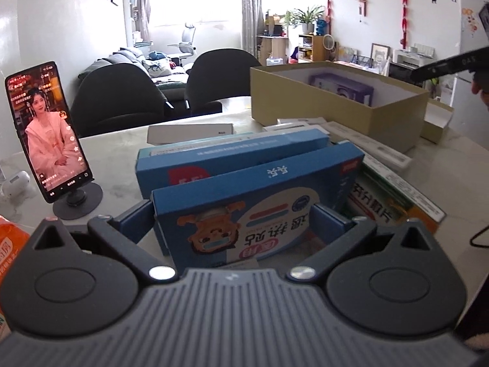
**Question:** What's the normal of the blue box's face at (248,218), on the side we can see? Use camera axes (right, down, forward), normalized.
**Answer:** [0.43, 0.60, -0.68]

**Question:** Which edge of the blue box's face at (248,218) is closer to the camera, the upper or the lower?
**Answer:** The upper edge

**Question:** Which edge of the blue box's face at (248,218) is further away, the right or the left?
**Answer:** The right edge

